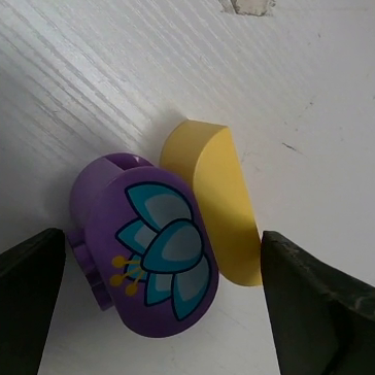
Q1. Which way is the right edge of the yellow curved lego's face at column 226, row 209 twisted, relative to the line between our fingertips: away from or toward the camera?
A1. away

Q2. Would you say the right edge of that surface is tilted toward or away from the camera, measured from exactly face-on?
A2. away

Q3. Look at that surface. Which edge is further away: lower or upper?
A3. lower

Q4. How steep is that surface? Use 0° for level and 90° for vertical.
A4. 6°

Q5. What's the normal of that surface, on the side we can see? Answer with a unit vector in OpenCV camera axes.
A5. x=0.48, y=0.12, z=-0.87

